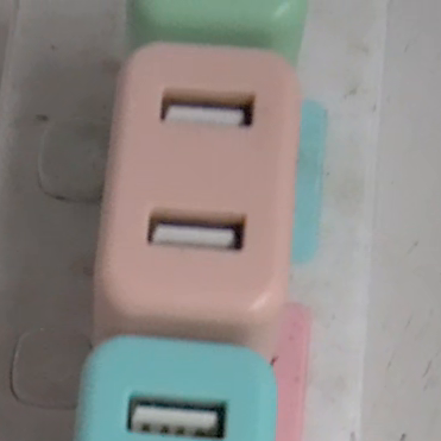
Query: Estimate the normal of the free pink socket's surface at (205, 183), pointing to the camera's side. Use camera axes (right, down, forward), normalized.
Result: (0.15, -0.64, -0.75)
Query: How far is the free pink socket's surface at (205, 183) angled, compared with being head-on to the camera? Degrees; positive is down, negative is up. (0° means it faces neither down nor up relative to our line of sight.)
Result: -42
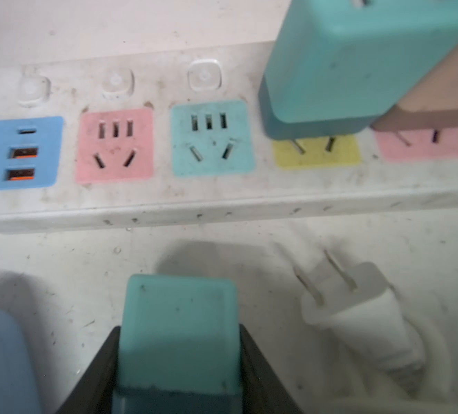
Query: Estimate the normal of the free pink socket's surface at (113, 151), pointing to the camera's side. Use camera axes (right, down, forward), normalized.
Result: (0.14, -0.29, -0.95)
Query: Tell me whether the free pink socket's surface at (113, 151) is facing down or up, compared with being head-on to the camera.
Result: up
